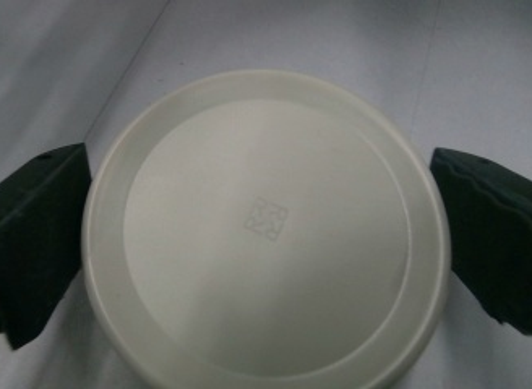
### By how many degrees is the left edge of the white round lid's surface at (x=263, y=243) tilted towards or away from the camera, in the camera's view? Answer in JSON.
{"direction": "towards", "degrees": 4}

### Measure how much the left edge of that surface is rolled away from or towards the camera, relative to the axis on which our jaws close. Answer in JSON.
{"direction": "away", "degrees": 1}

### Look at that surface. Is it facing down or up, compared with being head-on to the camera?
up

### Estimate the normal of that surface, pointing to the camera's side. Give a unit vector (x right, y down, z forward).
x=0.07, y=-0.36, z=-0.93

